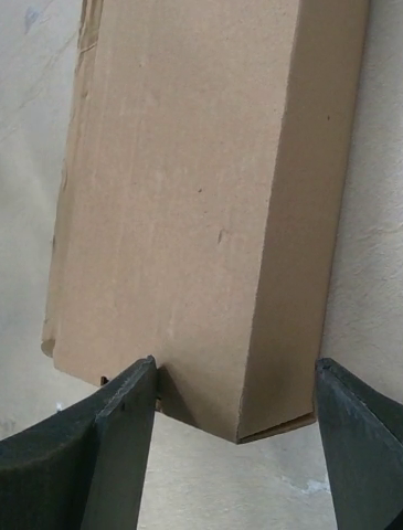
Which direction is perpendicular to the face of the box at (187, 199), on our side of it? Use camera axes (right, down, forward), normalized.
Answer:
(-0.63, -0.08, -0.77)
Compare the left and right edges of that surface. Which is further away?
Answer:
left
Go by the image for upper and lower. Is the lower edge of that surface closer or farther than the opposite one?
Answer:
closer
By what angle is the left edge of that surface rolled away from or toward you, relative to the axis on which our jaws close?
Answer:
away by 35°
